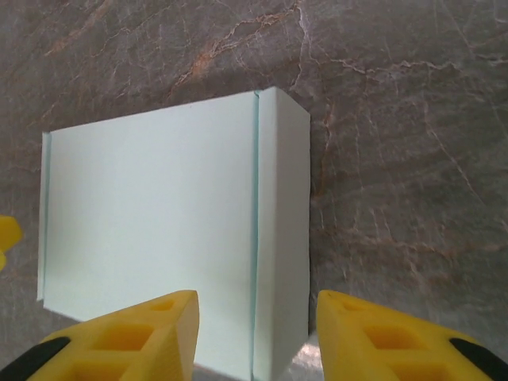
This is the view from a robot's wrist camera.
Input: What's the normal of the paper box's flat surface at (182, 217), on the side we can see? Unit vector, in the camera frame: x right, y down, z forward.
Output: [-0.51, -0.03, -0.86]
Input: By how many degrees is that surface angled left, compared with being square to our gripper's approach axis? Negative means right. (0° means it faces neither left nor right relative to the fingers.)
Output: 33
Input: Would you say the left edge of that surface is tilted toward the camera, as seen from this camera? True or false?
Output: False
